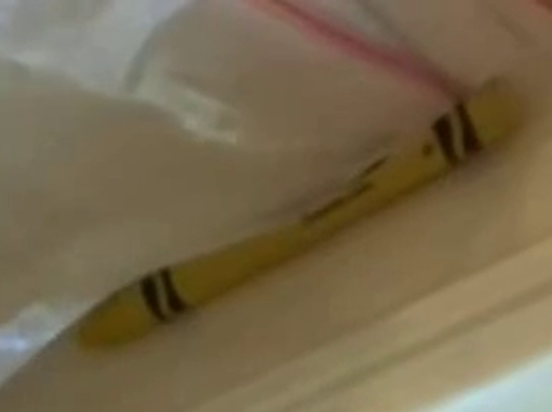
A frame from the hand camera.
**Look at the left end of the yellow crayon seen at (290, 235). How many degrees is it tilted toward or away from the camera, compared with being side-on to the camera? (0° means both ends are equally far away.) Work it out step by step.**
Ends: left (76, 346); right (522, 114)
Axis, right to left (right, down, forward): x=-0.88, y=0.43, z=0.20
Result: Away by 12 degrees.

